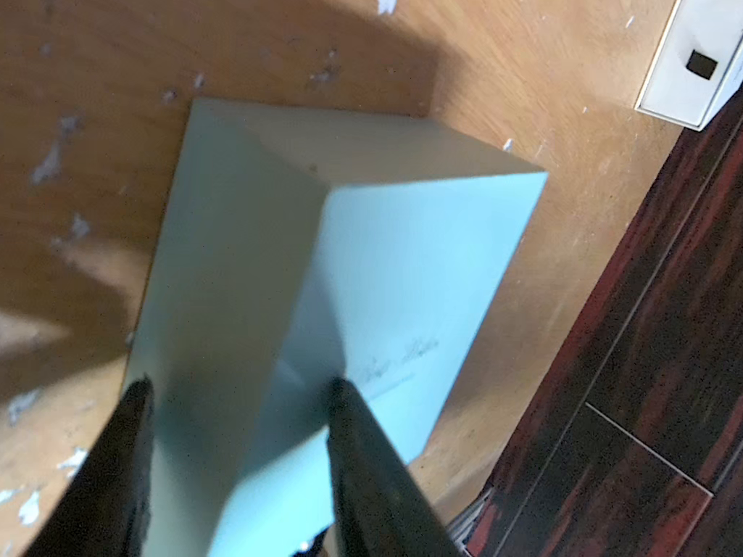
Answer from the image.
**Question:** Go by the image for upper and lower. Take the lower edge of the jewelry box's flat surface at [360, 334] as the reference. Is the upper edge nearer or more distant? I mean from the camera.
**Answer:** Nearer.

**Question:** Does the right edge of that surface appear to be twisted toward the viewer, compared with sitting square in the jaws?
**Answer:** No.

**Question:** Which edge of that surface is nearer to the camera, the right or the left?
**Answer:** Left.

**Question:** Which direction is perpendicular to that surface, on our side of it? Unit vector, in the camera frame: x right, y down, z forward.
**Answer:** (0.75, 0.52, -0.41)

